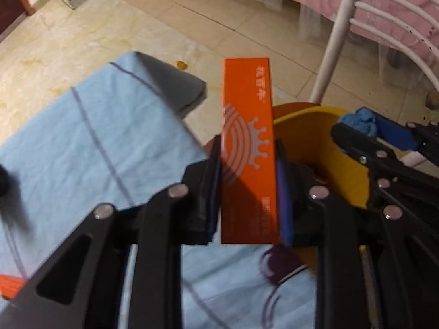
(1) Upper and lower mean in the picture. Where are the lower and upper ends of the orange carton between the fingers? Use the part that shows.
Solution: (247,244) and (247,58)
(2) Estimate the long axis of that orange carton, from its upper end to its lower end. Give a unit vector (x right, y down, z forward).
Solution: (-0.04, 0.98, -0.19)
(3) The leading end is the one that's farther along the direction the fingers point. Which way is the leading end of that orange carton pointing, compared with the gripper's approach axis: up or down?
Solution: up
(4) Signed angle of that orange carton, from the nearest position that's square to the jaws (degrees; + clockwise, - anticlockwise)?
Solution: 0
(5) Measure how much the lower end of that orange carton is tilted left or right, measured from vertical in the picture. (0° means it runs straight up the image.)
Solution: 0°
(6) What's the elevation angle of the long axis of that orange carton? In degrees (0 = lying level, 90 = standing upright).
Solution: 5°
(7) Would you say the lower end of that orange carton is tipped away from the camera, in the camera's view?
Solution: no
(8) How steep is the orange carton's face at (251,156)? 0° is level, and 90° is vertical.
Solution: 5°
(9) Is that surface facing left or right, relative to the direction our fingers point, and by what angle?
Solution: left by 1°
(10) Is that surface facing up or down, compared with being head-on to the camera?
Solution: up
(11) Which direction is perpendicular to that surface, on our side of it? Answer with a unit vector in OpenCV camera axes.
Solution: (-0.11, -0.19, -0.98)
